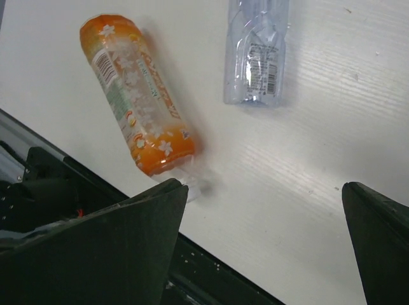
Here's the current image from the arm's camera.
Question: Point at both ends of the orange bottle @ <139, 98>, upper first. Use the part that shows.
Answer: <101, 15> and <171, 169>

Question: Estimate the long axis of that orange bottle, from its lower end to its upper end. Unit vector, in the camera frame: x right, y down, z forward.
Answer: [-0.41, -0.89, 0.20]

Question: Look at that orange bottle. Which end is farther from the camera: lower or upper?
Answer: The upper end

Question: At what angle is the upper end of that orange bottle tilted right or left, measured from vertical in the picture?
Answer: Left by 24°

